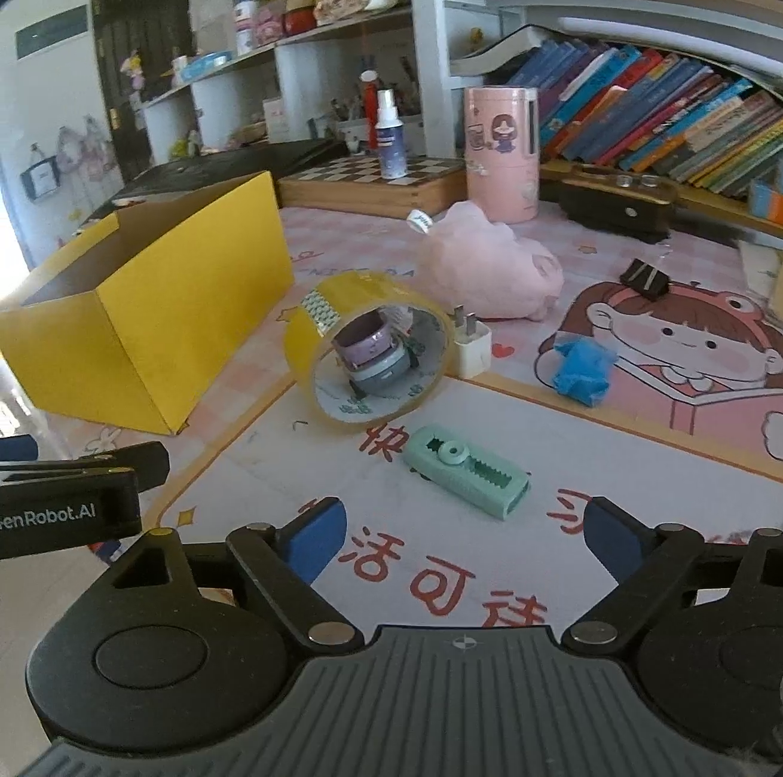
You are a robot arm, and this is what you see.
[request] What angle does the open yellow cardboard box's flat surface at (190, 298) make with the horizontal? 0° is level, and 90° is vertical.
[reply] 90 degrees
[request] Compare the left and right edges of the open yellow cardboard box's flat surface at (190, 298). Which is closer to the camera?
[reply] left
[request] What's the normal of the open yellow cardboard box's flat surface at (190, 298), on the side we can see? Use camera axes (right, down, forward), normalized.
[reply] x=0.95, y=0.06, z=-0.30
